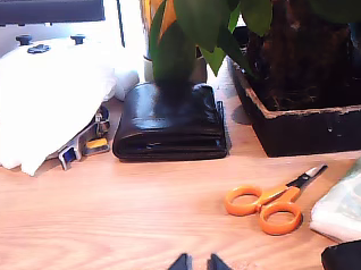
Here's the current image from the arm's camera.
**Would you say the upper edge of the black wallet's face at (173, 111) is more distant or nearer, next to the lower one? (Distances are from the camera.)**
More distant.

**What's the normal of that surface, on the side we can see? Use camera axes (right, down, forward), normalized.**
(-0.05, -0.85, -0.52)

